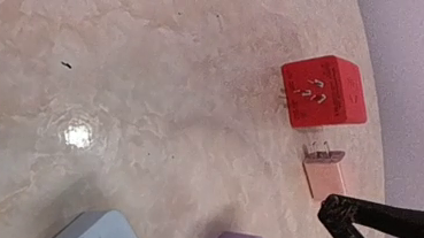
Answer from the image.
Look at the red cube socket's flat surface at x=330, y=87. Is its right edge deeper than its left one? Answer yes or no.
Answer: No.
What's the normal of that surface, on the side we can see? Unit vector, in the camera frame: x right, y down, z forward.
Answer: x=-0.65, y=0.05, z=-0.76
